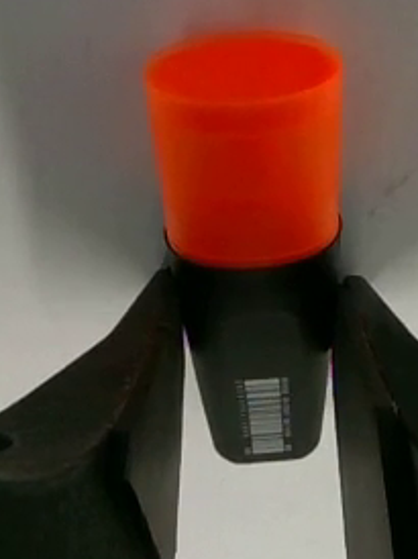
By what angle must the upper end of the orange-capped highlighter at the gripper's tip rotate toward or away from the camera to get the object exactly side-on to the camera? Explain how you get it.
Ends: upper x=256, y=31; lower x=253, y=459
Axis, lower to upper (right, down, forward): (-0.04, -0.66, -0.75)
Result: turn it away from the camera by 50°
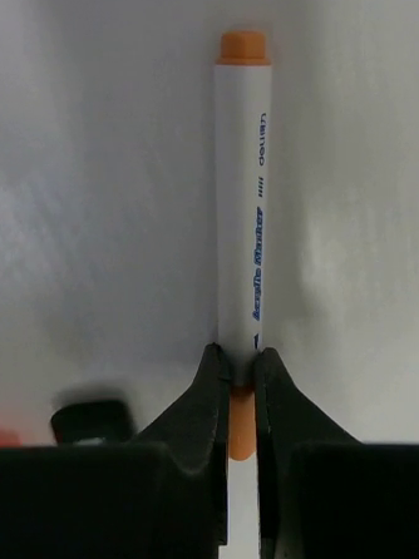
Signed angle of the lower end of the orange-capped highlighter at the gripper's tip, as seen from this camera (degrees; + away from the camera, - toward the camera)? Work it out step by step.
Ends: lower x=241, y=459; upper x=241, y=30
Axis, upper to lower (right, down, forward): (0.03, 0.93, 0.36)
Result: 21
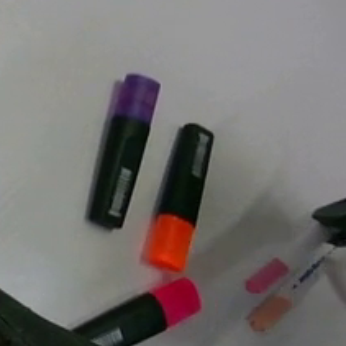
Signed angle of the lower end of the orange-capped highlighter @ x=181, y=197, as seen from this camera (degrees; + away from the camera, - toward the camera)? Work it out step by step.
Ends: lower x=163, y=269; upper x=198, y=124
Axis, upper to lower (right, down, forward): (-0.19, 0.90, -0.38)
Result: -21
